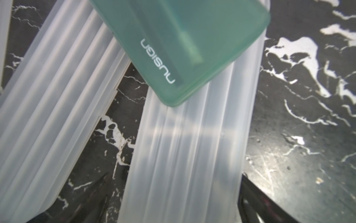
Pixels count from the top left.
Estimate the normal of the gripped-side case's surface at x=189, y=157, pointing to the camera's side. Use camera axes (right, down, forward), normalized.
[-0.05, -0.08, -1.00]
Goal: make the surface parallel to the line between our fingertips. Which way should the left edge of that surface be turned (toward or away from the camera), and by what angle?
Turn it toward the camera by 4°
